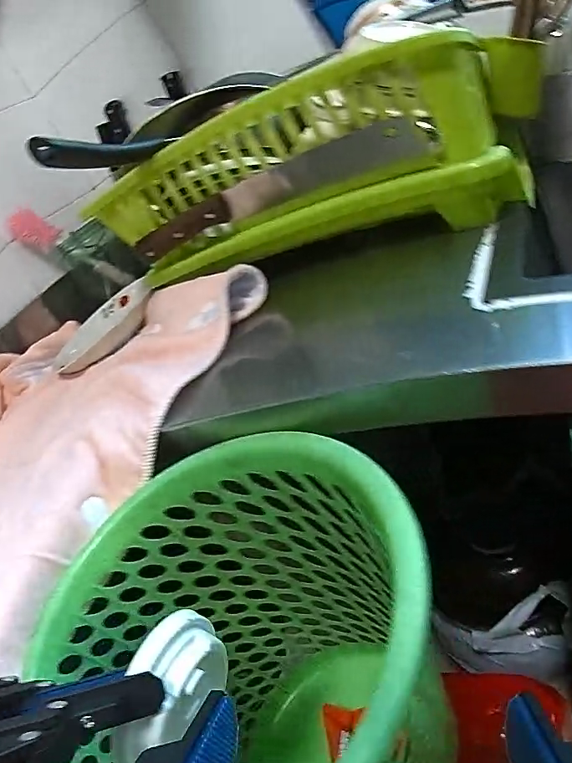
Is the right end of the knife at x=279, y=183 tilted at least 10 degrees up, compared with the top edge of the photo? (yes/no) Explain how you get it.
Ends: right x=428, y=132; left x=138, y=255
Result: yes
